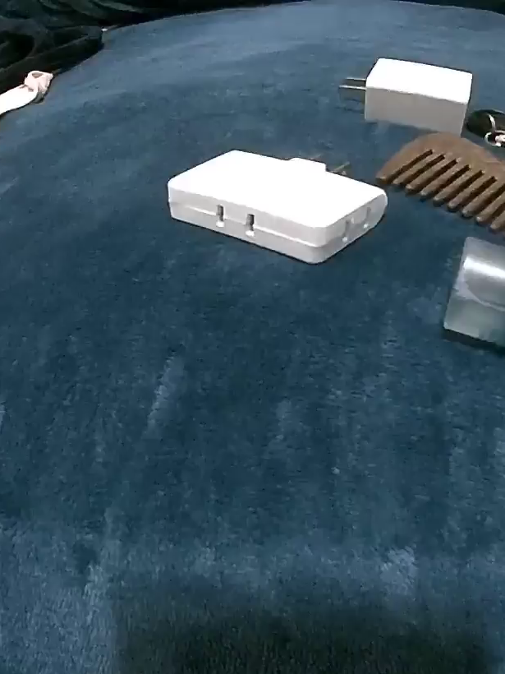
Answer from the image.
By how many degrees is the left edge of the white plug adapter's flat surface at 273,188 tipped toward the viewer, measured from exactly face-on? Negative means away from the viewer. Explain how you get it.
Normal (right, down, forward): x=-0.11, y=-0.69, z=-0.71
Result: -7
